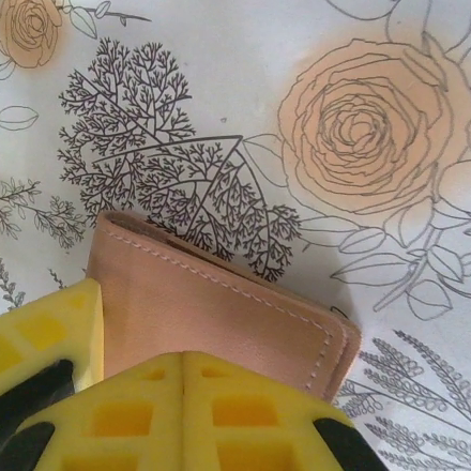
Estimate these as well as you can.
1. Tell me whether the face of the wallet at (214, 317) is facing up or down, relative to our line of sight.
down
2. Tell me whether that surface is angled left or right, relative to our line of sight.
left
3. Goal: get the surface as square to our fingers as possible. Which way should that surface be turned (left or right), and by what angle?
turn it right by 28 degrees
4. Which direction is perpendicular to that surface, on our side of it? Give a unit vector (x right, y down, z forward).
x=-0.33, y=0.19, z=-0.92
